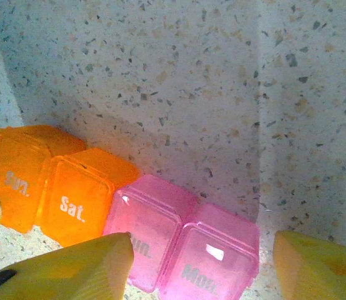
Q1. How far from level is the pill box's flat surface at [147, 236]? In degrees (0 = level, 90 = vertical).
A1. 2°.

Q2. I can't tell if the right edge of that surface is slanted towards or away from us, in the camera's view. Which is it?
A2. Towards.

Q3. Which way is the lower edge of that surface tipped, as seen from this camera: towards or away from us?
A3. Away.

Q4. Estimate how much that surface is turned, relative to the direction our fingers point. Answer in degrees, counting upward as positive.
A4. 15

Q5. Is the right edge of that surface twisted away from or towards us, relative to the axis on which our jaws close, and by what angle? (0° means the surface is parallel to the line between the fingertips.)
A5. Towards by 15°.

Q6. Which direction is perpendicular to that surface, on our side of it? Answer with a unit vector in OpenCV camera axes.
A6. [-0.37, 0.18, -0.91]

